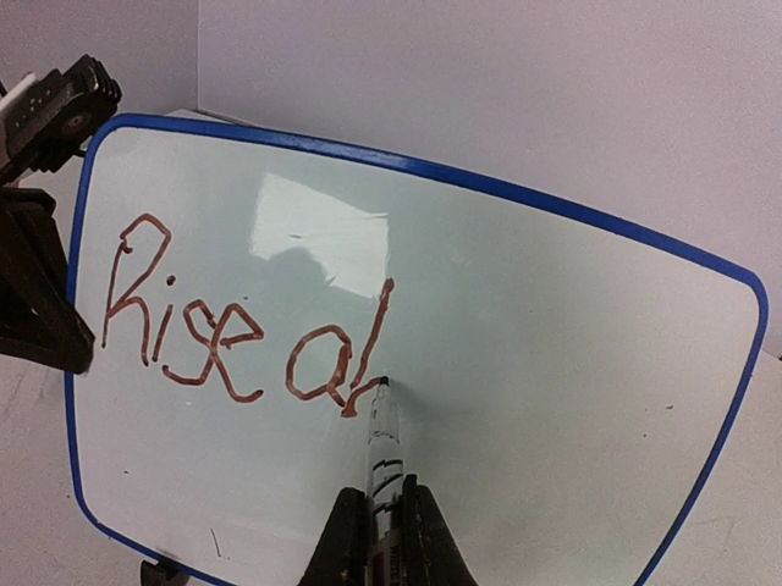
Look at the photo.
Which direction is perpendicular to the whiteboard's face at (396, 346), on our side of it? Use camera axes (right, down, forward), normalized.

[-0.06, 0.15, -0.99]

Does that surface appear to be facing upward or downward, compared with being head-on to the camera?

down

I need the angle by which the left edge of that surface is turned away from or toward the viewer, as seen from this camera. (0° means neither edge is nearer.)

away by 3°

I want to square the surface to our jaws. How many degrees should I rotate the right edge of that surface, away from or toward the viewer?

turn it away from the viewer by 4°

